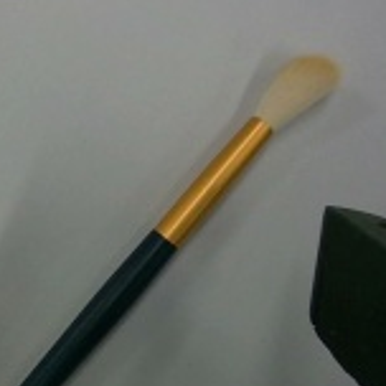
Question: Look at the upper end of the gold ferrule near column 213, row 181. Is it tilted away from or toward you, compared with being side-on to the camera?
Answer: away

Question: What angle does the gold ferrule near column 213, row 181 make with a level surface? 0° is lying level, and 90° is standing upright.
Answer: 0°

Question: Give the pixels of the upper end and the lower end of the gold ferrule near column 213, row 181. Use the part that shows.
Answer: column 264, row 122 and column 165, row 238

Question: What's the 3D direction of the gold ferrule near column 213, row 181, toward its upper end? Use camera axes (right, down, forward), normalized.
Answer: [0.63, -0.76, 0.14]

